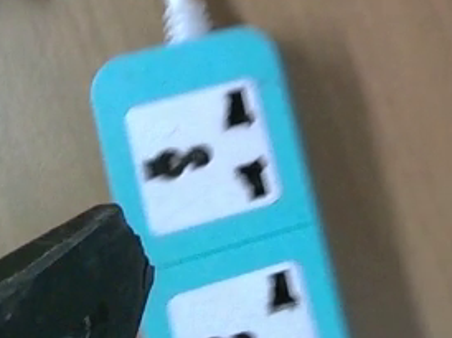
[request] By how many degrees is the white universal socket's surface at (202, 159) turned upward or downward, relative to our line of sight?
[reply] 3 degrees down
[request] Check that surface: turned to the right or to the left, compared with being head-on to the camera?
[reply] Left
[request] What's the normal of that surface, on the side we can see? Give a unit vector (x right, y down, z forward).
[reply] (-0.13, 0.07, -0.99)
